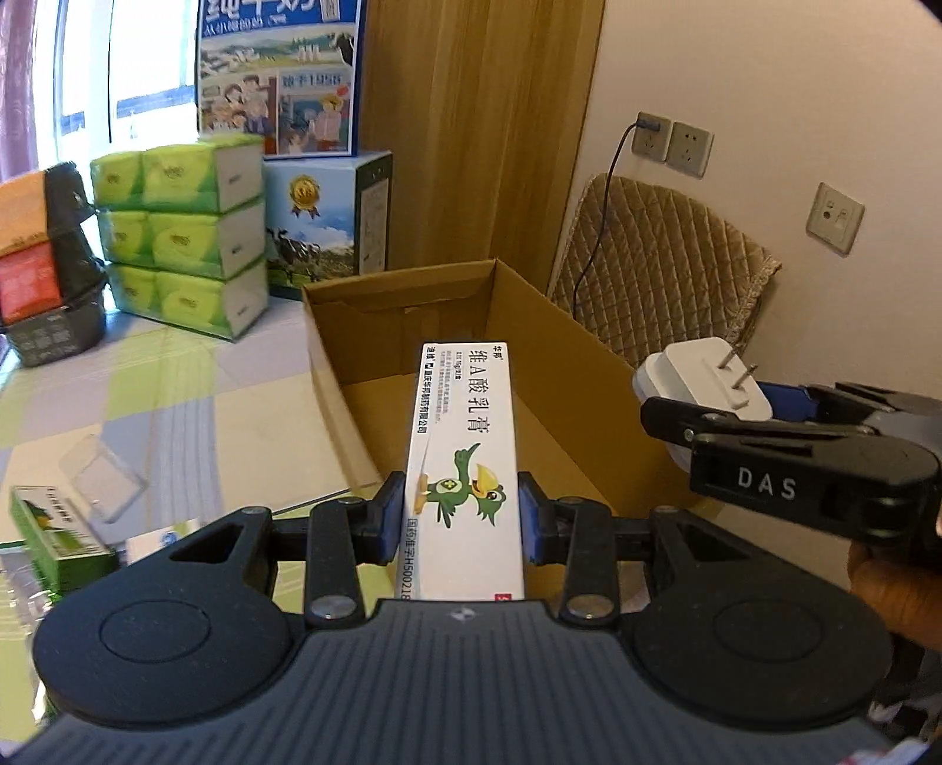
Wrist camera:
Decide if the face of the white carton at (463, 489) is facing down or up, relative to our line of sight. up
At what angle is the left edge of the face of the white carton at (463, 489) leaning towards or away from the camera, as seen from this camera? away from the camera by 3 deg
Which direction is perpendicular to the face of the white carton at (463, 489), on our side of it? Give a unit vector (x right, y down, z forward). (-0.04, -0.73, -0.68)
